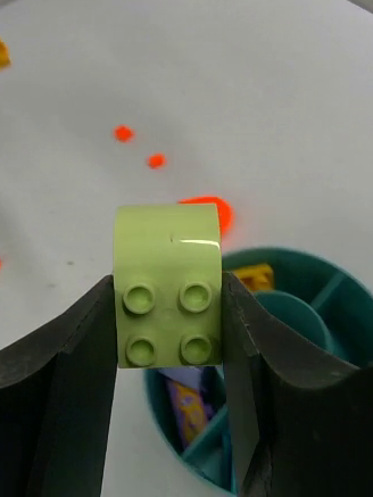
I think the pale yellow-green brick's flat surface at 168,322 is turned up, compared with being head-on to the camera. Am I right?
no
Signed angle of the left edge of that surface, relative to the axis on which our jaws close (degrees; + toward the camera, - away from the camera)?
2
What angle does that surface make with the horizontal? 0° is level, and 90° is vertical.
38 degrees
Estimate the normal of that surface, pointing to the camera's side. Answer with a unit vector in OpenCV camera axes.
(0.03, 0.09, -1.00)
